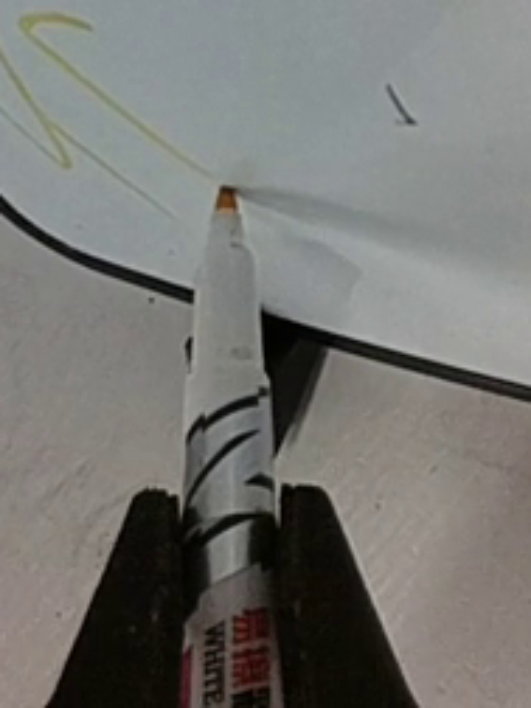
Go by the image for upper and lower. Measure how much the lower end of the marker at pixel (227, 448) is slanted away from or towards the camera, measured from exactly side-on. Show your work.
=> Ends: lower (229, 707); upper (226, 189)
Axis, upper to lower (right, down, forward): x=0.03, y=0.71, z=-0.70
Result: towards by 43°
